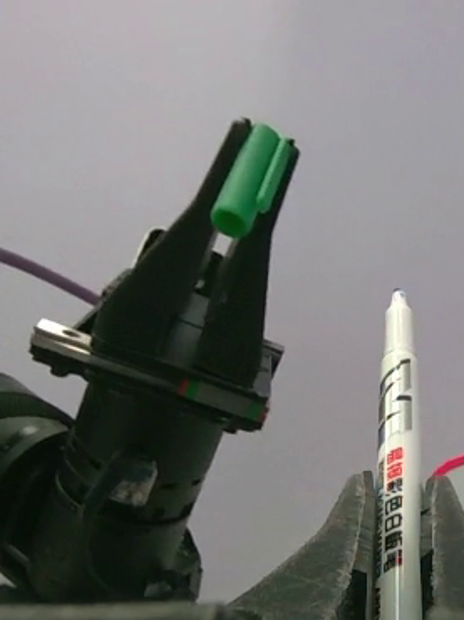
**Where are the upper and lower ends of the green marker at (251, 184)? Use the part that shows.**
(279, 133) and (224, 234)

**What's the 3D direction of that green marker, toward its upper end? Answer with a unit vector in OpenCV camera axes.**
(0.36, -0.74, 0.57)

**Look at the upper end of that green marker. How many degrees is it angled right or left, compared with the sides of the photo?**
Right by 29°

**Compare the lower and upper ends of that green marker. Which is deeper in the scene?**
Upper

